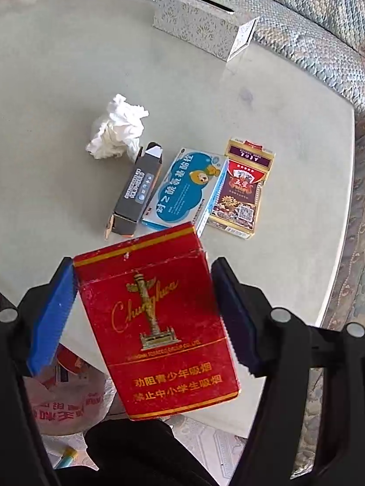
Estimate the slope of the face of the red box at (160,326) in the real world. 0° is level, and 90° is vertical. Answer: 20 degrees
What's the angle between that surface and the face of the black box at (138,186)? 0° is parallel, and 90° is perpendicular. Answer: 21 degrees
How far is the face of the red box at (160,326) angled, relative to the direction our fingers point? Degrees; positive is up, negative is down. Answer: 25
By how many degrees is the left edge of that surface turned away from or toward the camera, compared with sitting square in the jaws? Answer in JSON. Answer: {"direction": "away", "degrees": 6}
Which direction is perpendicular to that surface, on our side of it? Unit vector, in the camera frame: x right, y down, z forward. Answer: [0.03, -0.01, -1.00]
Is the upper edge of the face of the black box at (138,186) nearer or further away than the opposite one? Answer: Further away
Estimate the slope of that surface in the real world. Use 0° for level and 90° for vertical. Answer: 3 degrees
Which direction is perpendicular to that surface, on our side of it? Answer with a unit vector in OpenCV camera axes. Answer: [0.27, -0.27, -0.93]
